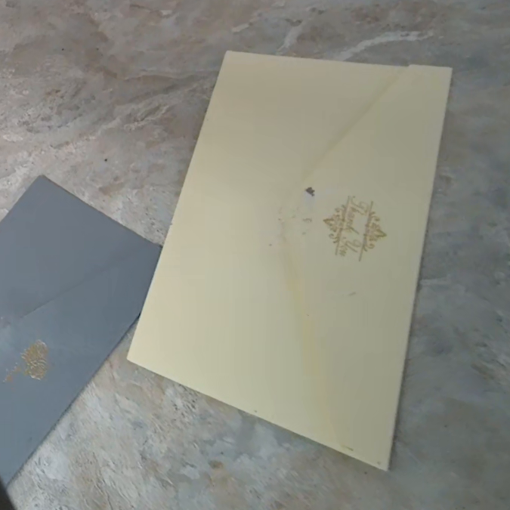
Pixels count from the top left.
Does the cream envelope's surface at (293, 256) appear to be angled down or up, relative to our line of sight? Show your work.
Normal (right, down, forward): (0.08, -0.42, -0.90)
Result: up

